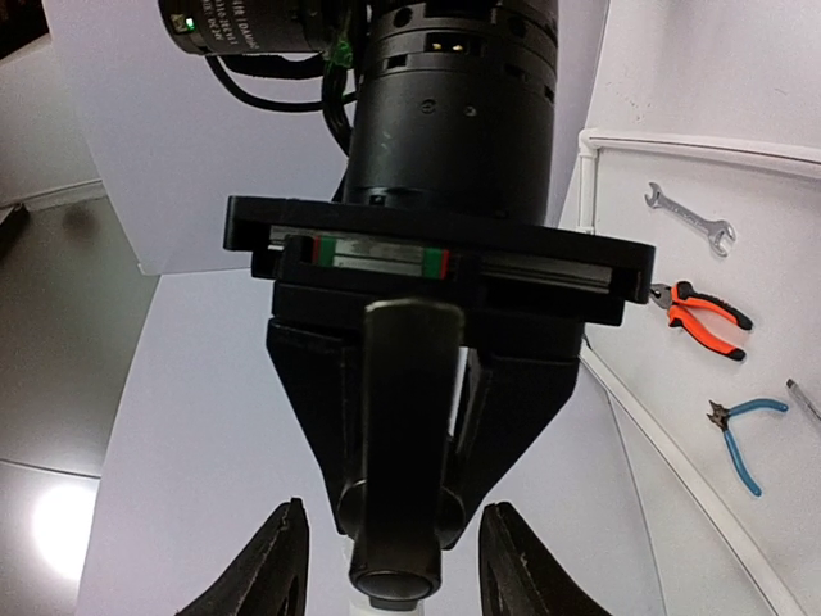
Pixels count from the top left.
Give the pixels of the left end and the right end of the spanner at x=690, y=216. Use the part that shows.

x=645, y=192 and x=733, y=243

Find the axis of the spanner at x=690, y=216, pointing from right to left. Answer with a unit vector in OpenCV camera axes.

(-0.07, -0.49, 0.87)

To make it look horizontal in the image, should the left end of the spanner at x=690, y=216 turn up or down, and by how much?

turn it down by 30°

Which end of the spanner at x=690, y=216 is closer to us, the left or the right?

right

